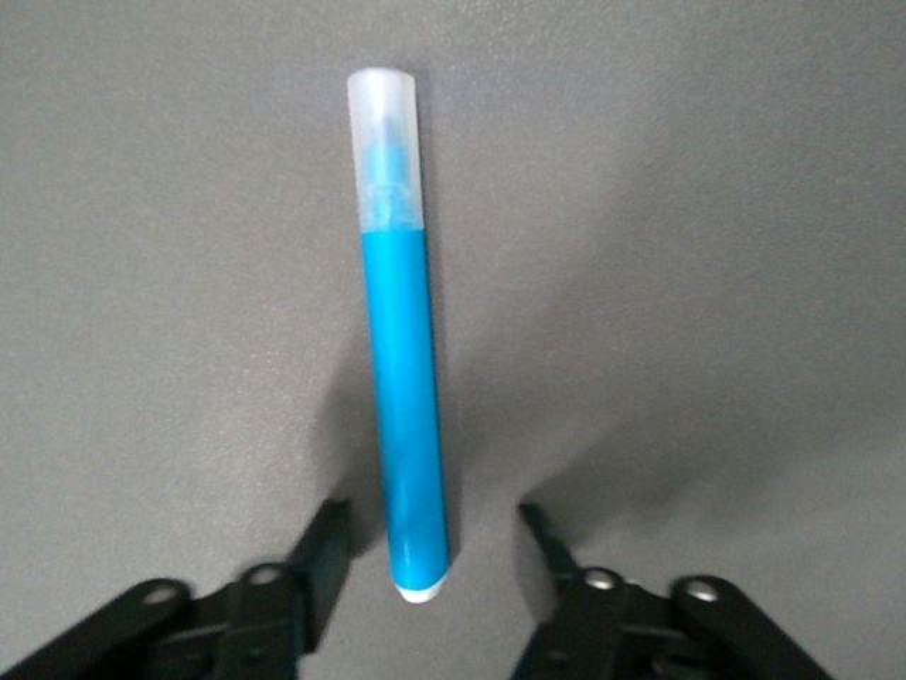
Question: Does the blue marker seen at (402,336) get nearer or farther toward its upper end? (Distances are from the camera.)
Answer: nearer

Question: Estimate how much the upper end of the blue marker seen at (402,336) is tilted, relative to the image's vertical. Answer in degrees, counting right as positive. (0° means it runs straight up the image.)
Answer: -5

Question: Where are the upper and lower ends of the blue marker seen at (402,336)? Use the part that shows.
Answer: (381,68) and (424,601)

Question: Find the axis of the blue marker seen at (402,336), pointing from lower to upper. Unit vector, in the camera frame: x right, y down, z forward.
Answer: [-0.06, -0.98, -0.17]

